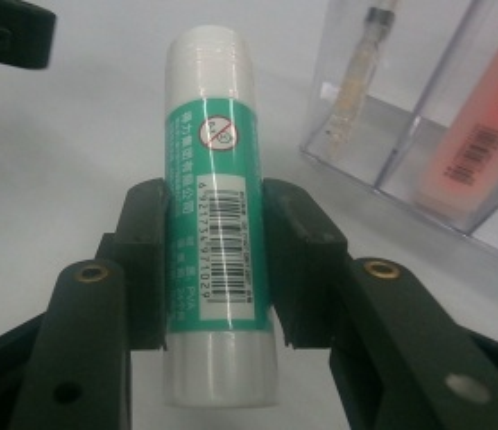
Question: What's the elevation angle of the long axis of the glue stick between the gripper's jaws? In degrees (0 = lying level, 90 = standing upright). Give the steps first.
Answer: Ends: upper <209, 25>; lower <219, 405>
Axis, lower to upper (right, down, forward): x=-0.05, y=-0.95, z=0.30
Up: x=0.06, y=-0.54, z=-0.84
Result: 15°

